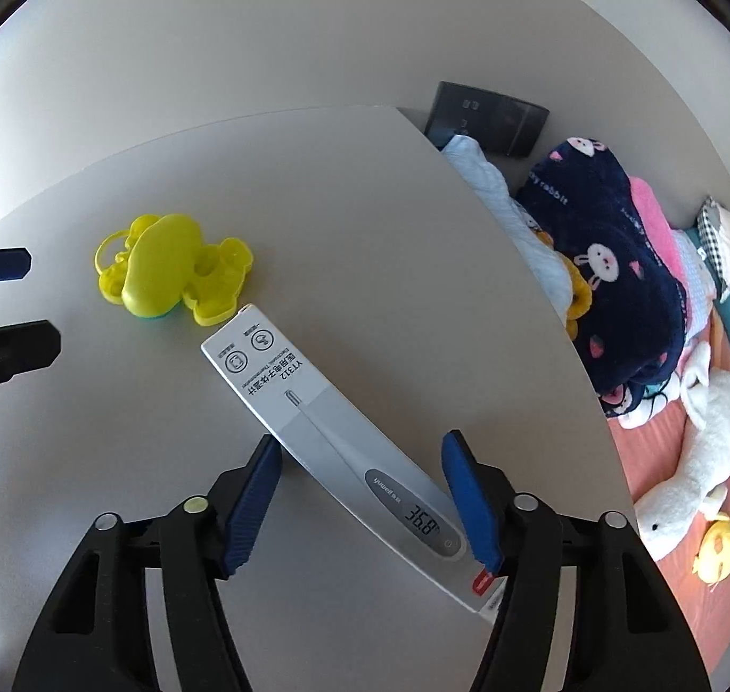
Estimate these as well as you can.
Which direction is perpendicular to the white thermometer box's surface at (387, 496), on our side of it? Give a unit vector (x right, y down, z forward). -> [0.20, -0.53, -0.82]
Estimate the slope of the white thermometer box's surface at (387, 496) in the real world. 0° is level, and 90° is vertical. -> 8°
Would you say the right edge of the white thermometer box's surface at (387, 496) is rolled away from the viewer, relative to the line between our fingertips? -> yes
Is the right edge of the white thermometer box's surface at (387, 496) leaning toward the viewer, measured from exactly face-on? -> no
